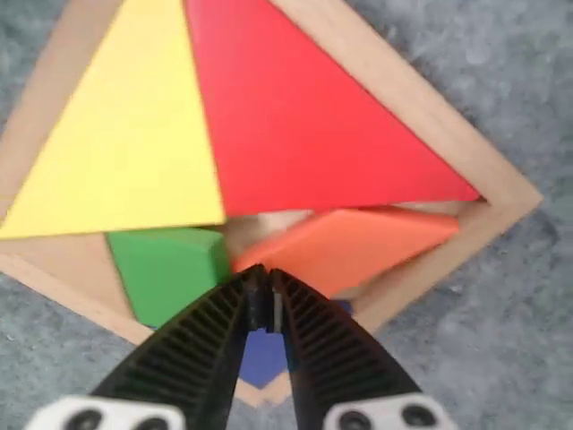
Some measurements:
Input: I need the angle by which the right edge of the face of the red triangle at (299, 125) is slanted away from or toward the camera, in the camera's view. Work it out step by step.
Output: Normal (right, down, forward): x=-0.03, y=0.48, z=-0.88
Result: 0 degrees
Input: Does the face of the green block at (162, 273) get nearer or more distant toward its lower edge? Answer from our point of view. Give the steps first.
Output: Normal (right, down, forward): x=-0.32, y=0.47, z=-0.82
Result: more distant
